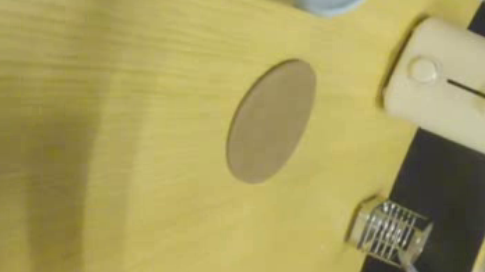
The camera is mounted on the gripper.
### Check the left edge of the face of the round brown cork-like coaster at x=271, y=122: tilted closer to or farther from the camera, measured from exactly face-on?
Closer.

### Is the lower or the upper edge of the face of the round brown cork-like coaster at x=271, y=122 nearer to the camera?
Upper.

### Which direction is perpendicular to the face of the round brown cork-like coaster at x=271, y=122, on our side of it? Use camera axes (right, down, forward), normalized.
[0.74, 0.39, -0.55]

